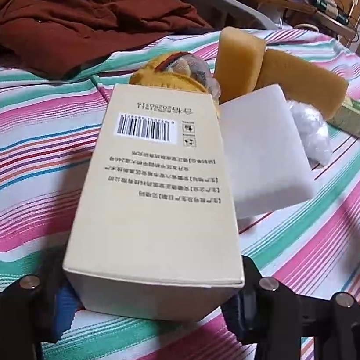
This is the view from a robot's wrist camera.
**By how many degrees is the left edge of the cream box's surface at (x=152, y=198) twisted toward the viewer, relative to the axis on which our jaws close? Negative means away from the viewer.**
4

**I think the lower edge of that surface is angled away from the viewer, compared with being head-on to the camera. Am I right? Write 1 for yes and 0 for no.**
0

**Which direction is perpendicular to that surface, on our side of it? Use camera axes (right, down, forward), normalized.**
(0.17, -0.64, -0.75)

